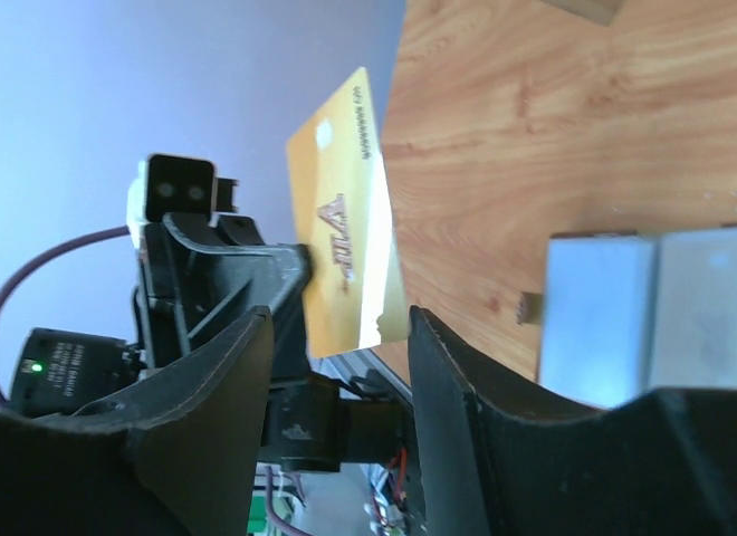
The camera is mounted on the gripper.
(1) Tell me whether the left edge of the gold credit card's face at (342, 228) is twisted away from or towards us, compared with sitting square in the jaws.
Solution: away from us
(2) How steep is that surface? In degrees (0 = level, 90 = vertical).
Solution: 19 degrees
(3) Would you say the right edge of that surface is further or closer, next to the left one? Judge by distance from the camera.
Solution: closer
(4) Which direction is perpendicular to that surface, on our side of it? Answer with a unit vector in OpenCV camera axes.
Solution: (-0.79, -0.01, -0.62)
